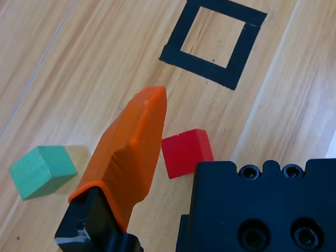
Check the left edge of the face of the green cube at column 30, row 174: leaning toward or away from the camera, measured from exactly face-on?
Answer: away
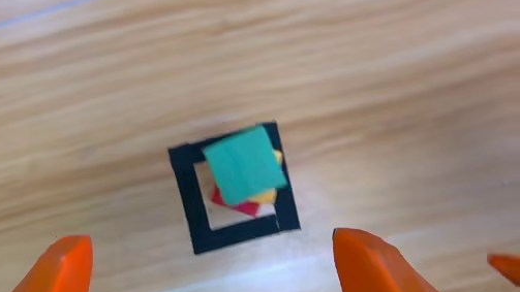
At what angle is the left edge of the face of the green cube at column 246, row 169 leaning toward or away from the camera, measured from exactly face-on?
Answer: away by 11°
